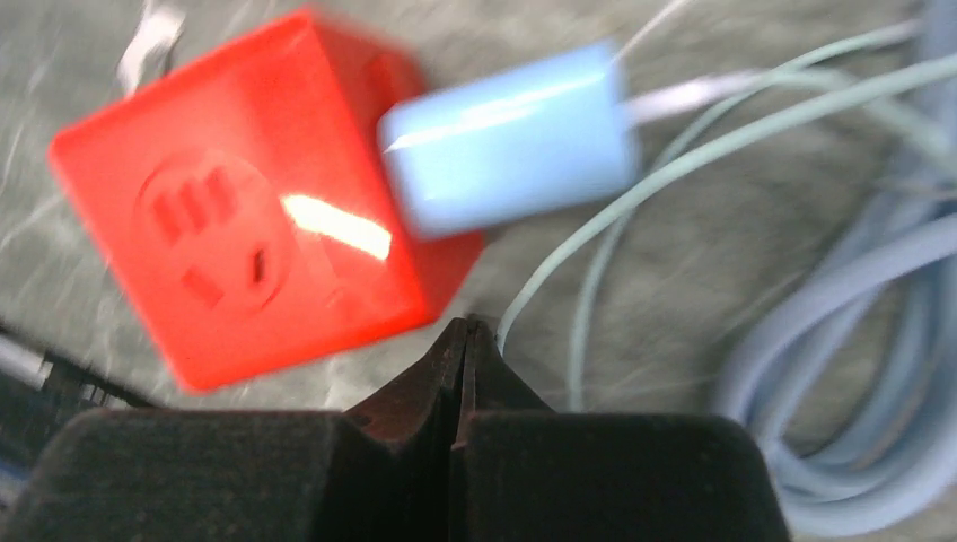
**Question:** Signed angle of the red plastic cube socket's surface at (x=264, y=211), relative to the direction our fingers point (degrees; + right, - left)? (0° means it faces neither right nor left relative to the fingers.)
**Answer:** -9

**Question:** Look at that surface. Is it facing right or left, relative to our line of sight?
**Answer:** Left

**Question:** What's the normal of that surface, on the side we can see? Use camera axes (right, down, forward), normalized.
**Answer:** (-0.16, 0.30, -0.94)

